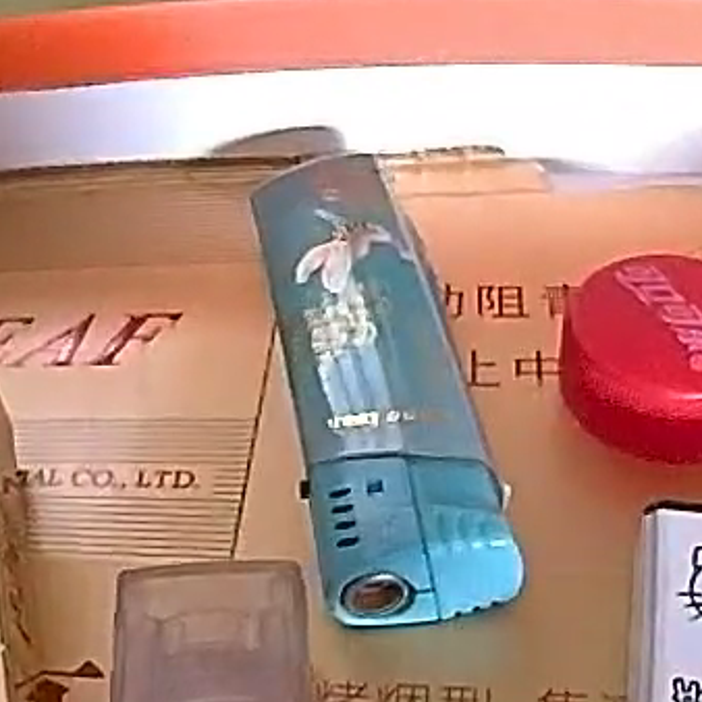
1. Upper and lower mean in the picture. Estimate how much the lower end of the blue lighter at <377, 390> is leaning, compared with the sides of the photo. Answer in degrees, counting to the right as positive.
14
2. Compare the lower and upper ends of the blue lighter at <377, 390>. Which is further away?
The upper end.
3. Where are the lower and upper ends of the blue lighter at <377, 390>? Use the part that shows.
<432, 622> and <317, 160>
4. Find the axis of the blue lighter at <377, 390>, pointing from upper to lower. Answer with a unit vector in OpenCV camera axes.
(0.15, 0.65, -0.74)
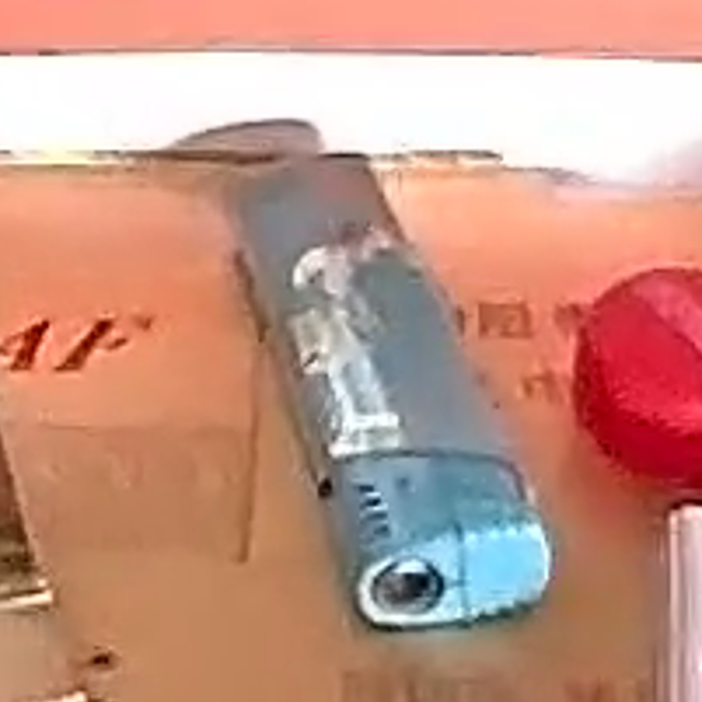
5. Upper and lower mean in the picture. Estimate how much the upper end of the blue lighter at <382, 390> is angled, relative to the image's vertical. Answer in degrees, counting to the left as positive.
22
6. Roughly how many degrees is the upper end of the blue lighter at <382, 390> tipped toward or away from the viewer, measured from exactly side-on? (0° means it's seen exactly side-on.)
50° away from the viewer.
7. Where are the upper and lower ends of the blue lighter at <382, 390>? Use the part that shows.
<284, 155> and <475, 628>
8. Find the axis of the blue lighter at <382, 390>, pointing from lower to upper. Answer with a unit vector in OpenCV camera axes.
(-0.24, -0.59, 0.77)
